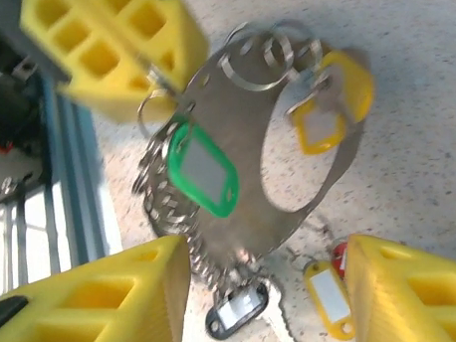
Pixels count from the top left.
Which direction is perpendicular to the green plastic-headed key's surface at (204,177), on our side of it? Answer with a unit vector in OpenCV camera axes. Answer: [0.76, 0.17, -0.63]
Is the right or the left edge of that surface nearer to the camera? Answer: left
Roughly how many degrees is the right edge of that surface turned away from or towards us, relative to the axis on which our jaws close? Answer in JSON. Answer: {"direction": "away", "degrees": 55}
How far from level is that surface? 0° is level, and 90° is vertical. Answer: 79°
